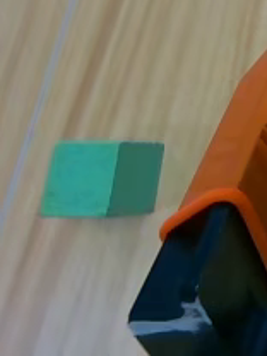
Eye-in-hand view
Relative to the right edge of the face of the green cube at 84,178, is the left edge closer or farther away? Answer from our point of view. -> Farther away.
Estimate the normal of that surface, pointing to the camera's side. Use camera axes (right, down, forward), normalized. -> (-0.57, -0.02, -0.82)
